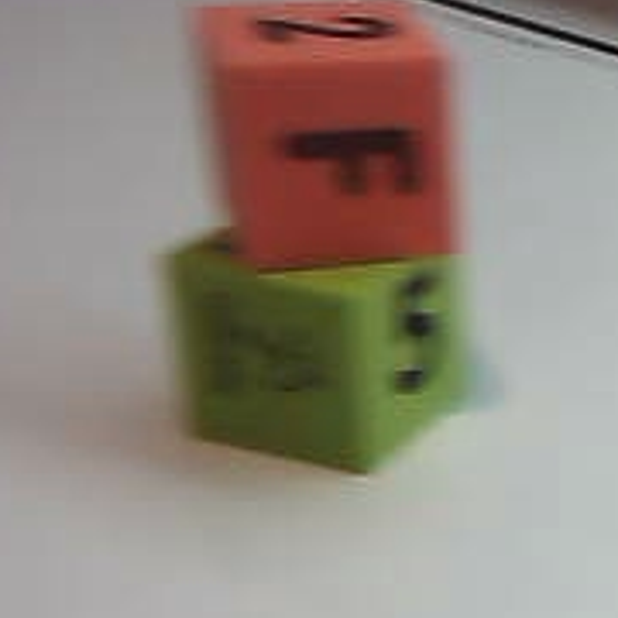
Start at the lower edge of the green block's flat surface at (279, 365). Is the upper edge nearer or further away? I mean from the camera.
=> Nearer
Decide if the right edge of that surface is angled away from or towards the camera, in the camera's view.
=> Towards
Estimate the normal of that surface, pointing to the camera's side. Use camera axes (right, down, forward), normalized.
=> (-0.50, 0.38, -0.77)
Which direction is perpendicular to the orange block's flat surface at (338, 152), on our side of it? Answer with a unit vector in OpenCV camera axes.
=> (0.24, 0.42, -0.88)
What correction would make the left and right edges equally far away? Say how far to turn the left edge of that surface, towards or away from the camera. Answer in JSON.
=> {"turn": "away", "degrees": 15}
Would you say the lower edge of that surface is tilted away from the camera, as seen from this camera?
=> Yes
